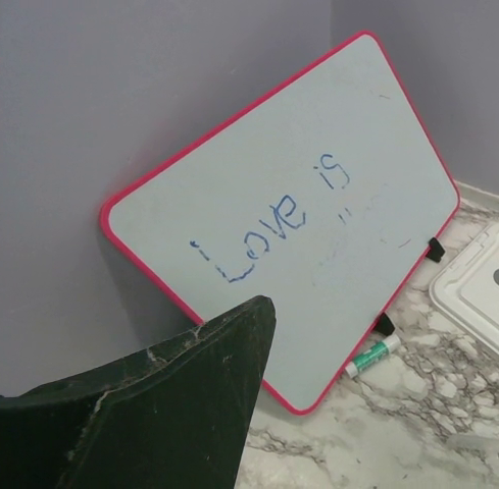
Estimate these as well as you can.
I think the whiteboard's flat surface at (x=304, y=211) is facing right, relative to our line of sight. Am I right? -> yes
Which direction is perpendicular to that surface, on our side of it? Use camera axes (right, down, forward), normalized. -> [0.45, -0.03, -0.89]
